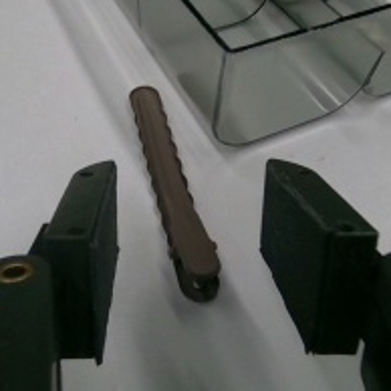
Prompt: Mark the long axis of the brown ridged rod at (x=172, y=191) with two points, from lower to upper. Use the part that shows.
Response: (x=205, y=300) and (x=141, y=86)

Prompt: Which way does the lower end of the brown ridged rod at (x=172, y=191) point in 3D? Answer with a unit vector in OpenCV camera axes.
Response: x=0.25, y=0.76, z=-0.60

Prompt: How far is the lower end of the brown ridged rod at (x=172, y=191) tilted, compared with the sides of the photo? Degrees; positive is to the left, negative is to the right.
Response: -17

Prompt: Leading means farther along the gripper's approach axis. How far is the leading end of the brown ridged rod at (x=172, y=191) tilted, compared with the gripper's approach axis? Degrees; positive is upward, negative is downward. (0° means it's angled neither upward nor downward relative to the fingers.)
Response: 29

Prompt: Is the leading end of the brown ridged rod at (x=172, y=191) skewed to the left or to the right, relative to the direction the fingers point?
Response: left

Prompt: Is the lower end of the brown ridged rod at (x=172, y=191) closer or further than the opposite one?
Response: closer

